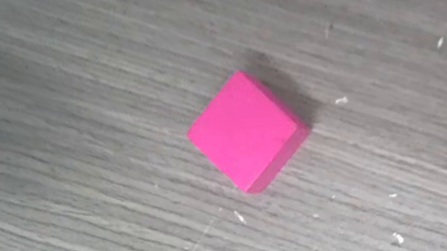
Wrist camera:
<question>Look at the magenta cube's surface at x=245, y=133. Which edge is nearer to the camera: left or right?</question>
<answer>right</answer>
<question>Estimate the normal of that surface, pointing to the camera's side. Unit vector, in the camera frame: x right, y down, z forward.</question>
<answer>[-0.49, -0.08, -0.87]</answer>
